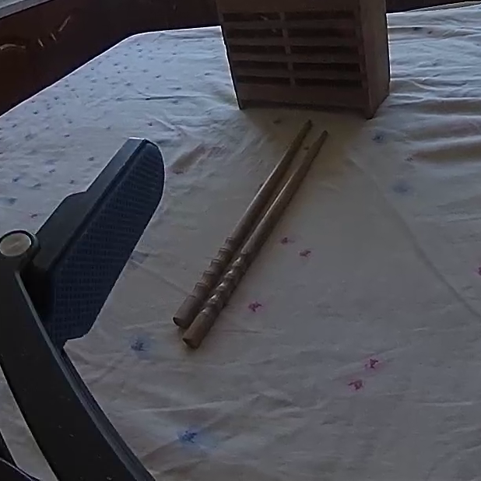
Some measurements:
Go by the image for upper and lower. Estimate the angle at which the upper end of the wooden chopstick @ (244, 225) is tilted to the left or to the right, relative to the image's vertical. right by 33 degrees
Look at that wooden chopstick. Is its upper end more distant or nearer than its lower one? more distant
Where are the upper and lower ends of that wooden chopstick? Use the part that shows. (311, 121) and (178, 327)
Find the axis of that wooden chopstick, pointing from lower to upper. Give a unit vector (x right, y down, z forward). (0.39, -0.63, 0.67)
